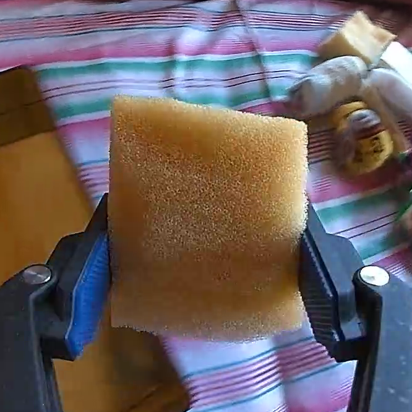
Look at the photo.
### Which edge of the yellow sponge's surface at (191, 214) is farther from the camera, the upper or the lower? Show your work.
Normal (right, down, forward): x=-0.04, y=0.15, z=-0.99
Result: The lower edge.

